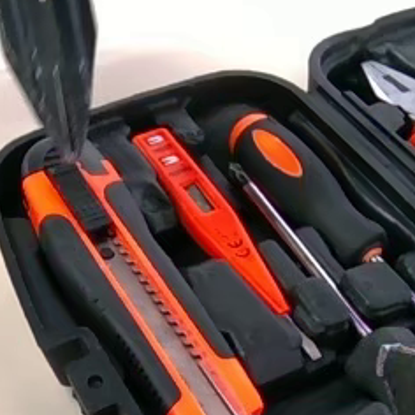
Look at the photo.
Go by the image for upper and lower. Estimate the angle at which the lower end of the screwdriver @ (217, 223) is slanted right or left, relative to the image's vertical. 37 degrees right
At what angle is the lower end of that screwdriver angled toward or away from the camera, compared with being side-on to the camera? 37 degrees toward the camera
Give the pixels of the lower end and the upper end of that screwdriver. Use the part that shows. (287, 317) and (145, 128)
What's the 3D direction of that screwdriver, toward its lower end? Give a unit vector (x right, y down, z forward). x=0.48, y=0.63, z=-0.61
